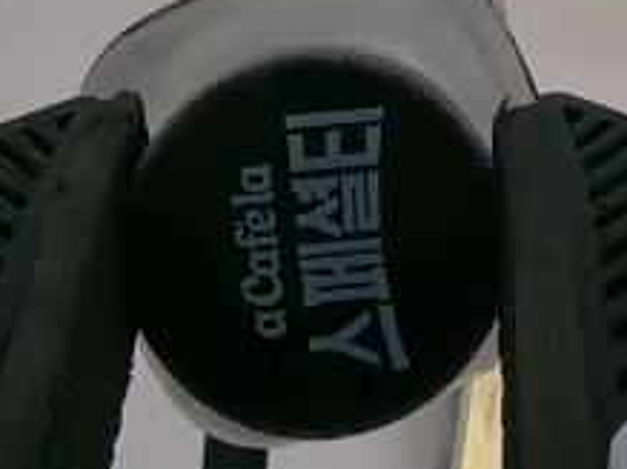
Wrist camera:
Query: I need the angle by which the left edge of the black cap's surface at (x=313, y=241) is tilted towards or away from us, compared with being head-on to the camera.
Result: away by 3°
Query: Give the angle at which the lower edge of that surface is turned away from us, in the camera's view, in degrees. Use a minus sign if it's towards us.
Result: 23
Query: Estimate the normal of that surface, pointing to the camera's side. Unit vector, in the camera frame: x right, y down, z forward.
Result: x=-0.05, y=0.38, z=-0.92
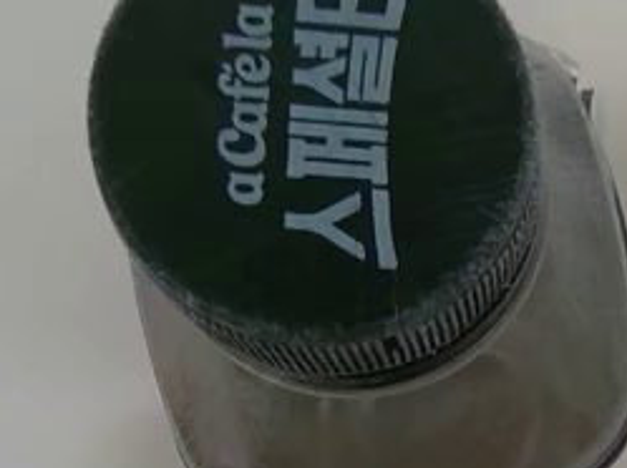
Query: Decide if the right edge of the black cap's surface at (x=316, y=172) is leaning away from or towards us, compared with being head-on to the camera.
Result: towards
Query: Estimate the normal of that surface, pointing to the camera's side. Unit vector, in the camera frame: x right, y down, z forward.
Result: x=-0.22, y=-0.29, z=-0.93
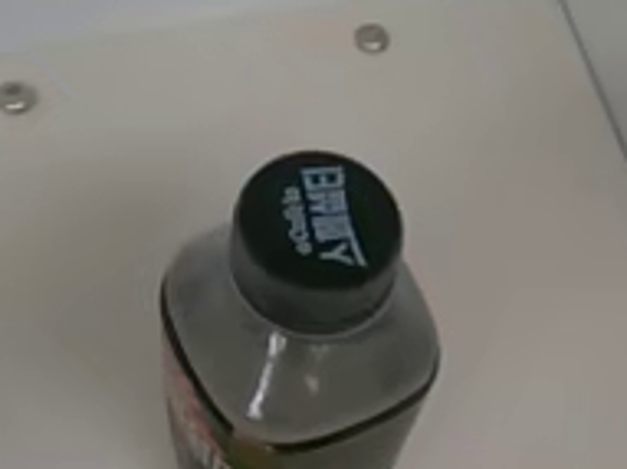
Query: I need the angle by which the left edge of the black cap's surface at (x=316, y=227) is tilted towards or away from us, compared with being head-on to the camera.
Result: towards by 6°
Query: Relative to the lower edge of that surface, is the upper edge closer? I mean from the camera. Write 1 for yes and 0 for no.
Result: 0
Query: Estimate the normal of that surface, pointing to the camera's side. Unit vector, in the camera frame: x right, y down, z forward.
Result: x=0.09, y=-0.51, z=-0.85
